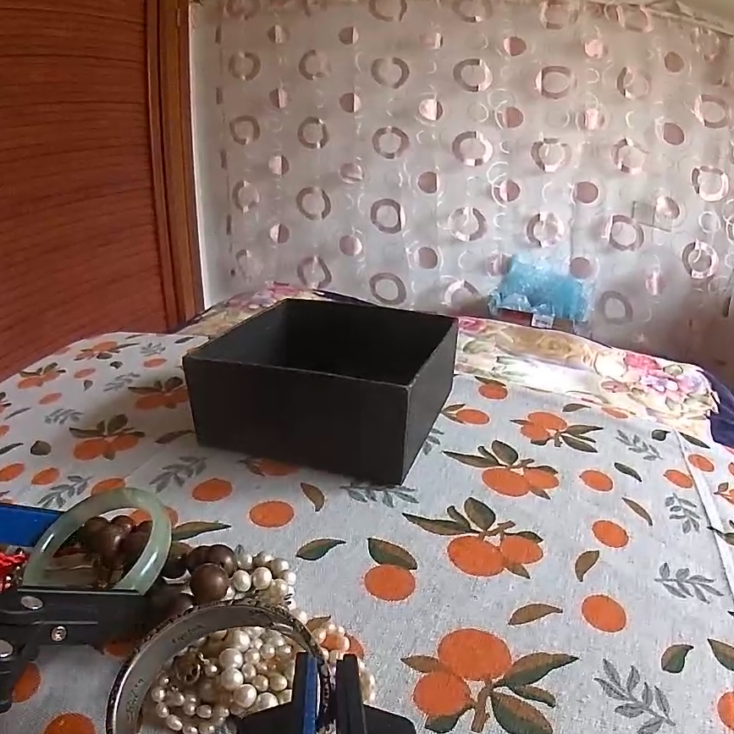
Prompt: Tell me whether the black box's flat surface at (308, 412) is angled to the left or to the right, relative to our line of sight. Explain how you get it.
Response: Normal (right, down, forward): x=-0.33, y=0.36, z=-0.87
Result: Left

